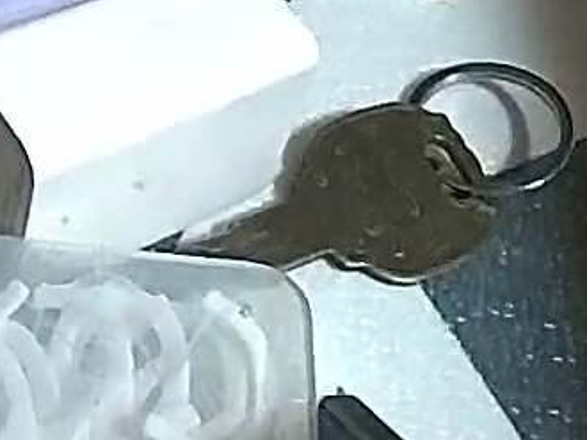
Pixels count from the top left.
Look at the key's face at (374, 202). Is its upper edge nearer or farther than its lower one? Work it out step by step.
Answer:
Normal (right, down, forward): x=0.28, y=-0.54, z=-0.79
Result: Farther.
